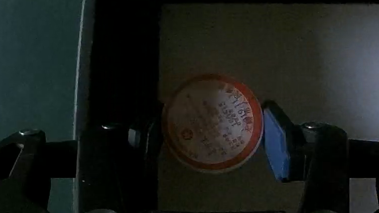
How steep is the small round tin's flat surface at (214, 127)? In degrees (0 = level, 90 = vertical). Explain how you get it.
Normal (right, down, forward): (-0.08, -0.14, -0.99)
Up: (-0.03, -0.09, -1.00)
Result: 4°.
